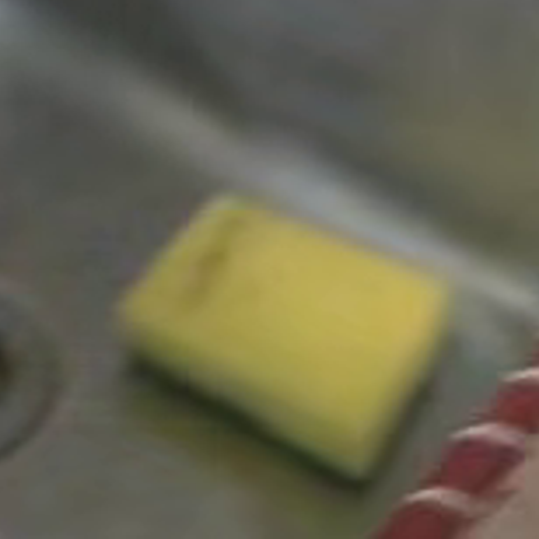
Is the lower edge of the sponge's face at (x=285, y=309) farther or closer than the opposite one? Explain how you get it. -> Normal (right, down, forward): [0.03, -0.67, -0.74]
Result: Closer
